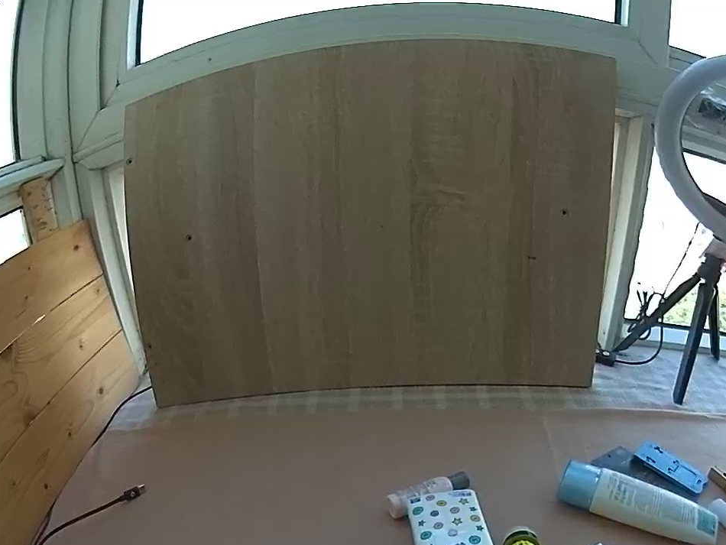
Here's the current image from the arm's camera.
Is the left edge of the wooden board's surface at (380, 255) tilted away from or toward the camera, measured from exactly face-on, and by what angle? 6° away from the camera
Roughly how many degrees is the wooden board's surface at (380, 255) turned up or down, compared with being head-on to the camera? 4° down
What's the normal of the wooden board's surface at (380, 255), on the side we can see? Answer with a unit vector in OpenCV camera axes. (-0.14, 0.10, -0.98)
